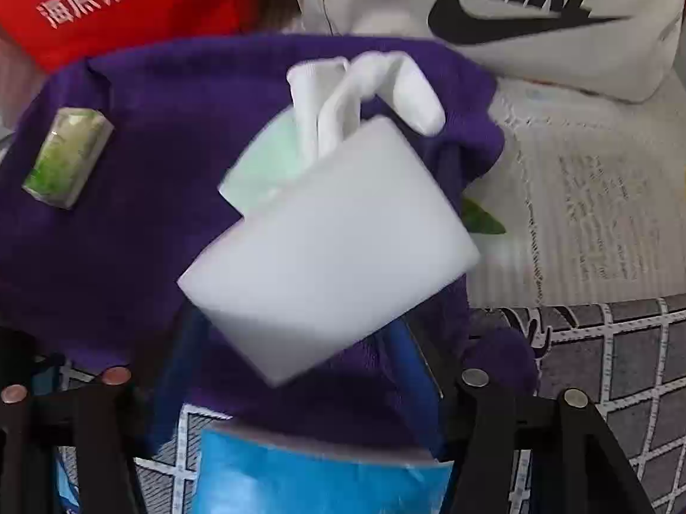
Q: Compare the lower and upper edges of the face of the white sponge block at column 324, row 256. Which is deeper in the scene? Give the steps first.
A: Normal (right, down, forward): x=0.01, y=0.19, z=-0.98
Result: Lower
